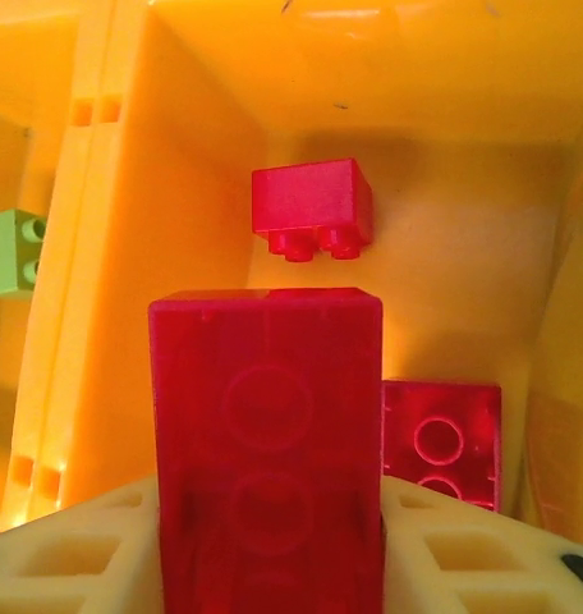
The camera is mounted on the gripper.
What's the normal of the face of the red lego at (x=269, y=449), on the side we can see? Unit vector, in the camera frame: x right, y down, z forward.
x=0.00, y=0.13, z=-0.99
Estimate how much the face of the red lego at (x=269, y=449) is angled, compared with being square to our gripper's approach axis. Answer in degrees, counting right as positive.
-3
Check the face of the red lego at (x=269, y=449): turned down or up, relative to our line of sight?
down
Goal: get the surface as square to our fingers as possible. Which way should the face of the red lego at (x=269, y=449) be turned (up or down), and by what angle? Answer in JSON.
{"turn": "down", "degrees": 18}
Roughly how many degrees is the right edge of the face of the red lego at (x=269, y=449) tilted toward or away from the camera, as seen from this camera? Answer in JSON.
{"direction": "toward", "degrees": 3}
